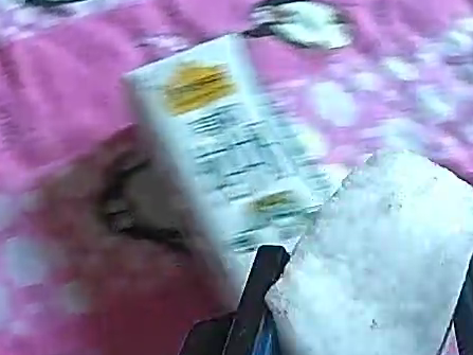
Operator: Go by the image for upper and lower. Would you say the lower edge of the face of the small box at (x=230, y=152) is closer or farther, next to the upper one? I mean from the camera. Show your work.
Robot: Normal (right, down, forward): (0.01, -0.46, -0.89)
Result: closer
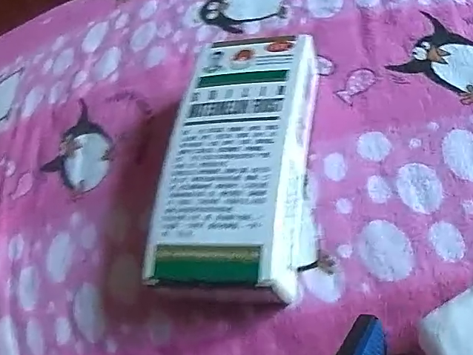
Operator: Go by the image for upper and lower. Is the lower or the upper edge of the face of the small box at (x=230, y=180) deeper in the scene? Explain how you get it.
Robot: Normal (right, down, forward): (-0.34, -0.47, -0.82)
Result: upper
